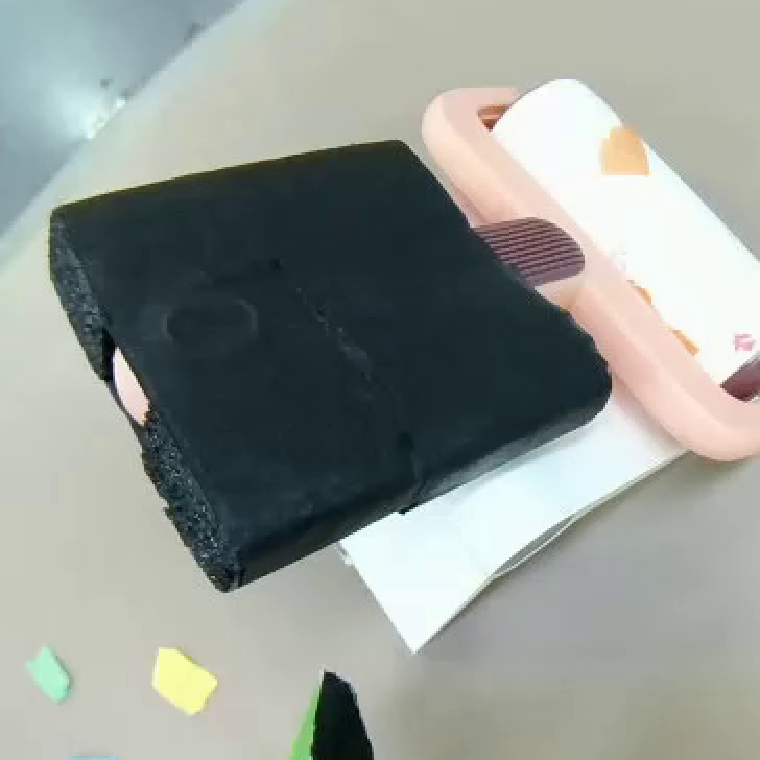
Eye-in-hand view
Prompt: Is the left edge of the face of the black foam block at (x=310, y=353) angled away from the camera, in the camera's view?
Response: No.

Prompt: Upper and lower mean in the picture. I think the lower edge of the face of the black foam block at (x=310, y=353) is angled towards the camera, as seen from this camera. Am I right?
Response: Yes.

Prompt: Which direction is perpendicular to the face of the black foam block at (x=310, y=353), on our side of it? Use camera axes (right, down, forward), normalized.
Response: x=0.25, y=-0.57, z=-0.79

